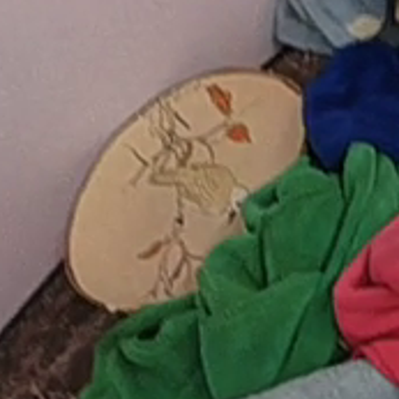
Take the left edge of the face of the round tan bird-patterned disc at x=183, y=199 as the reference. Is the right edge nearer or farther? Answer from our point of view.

nearer

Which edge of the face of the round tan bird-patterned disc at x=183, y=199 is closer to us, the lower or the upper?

lower

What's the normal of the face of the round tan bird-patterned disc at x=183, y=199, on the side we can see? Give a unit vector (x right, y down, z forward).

x=-0.52, y=-0.55, z=-0.65

